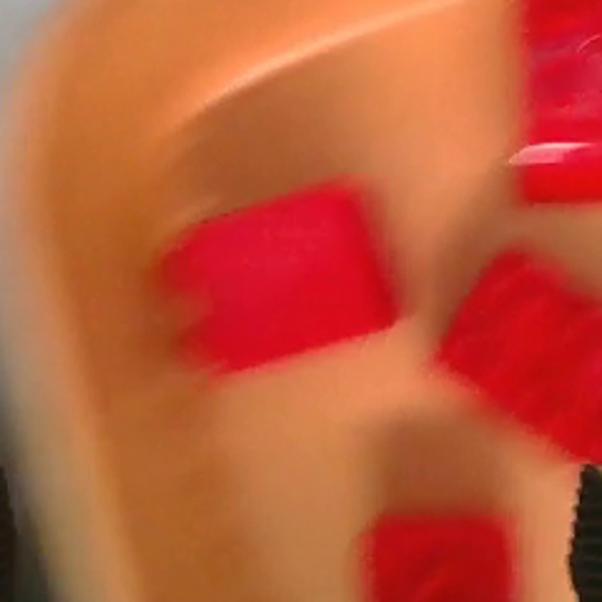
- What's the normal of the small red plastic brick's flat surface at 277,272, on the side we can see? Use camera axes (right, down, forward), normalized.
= [-0.13, 0.05, -0.99]
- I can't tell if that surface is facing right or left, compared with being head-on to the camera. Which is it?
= Left.
